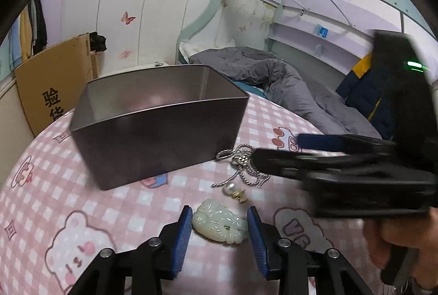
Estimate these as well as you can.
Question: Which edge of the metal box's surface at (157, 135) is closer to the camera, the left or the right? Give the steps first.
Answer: Normal (right, down, forward): [0.46, 0.66, -0.59]
Result: the left edge

